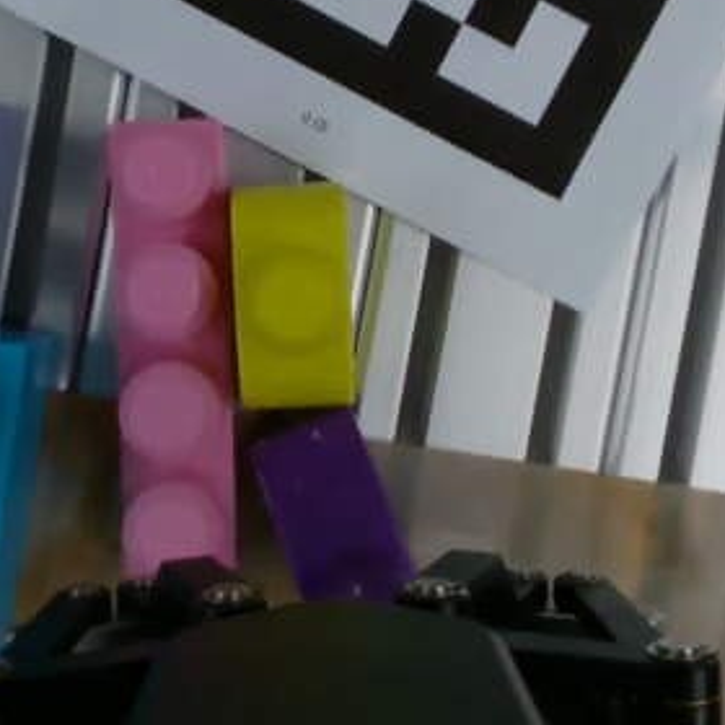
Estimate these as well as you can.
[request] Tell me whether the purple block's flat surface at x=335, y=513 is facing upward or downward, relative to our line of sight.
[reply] Up.
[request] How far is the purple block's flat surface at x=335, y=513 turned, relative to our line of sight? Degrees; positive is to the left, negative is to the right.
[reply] 11
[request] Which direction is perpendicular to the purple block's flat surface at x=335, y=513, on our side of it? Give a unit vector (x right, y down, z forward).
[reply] (-0.16, -0.32, -0.93)
